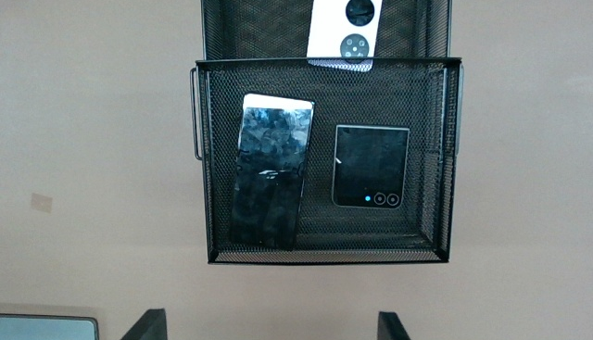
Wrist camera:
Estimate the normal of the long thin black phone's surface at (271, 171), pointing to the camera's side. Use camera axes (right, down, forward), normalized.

[-0.04, 0.09, -1.00]

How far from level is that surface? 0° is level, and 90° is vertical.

2 degrees

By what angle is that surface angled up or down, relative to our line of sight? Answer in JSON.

{"direction": "down", "degrees": 5}

